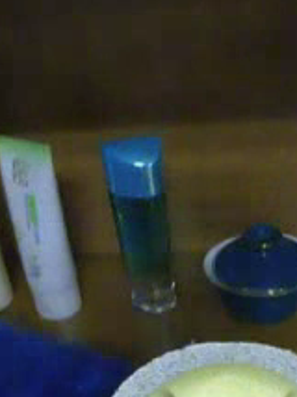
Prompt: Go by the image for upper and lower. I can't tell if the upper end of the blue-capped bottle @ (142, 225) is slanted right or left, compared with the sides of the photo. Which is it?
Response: Left.

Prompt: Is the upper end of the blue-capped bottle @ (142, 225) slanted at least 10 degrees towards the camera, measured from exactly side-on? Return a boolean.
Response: True

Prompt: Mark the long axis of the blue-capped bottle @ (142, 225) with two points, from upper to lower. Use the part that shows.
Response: (130, 138) and (156, 313)

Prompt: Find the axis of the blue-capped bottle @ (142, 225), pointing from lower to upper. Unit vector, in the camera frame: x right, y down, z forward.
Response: (-0.10, -0.86, -0.49)

